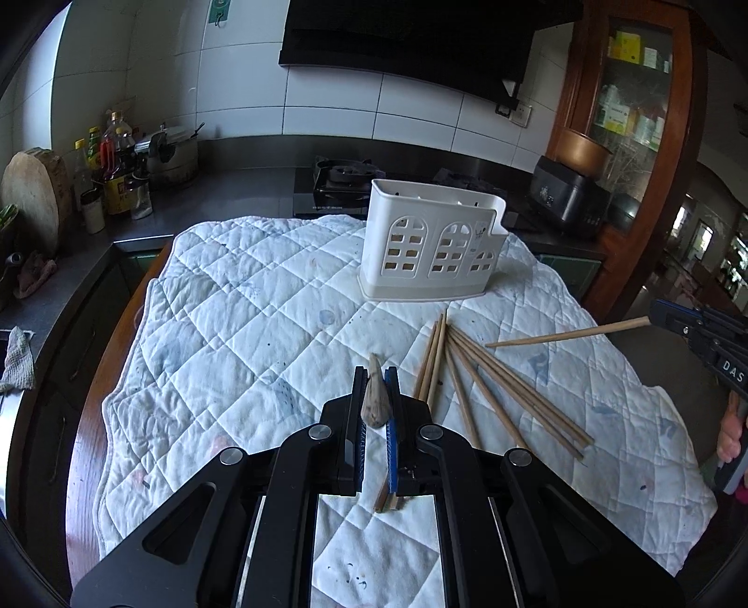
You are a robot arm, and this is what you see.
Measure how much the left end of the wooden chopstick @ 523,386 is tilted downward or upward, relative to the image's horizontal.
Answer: Upward by 39°.
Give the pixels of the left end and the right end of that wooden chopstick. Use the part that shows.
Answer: 450,328 and 592,444
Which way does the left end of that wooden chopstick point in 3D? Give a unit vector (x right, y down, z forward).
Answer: x=-0.66, y=-0.56, z=0.50
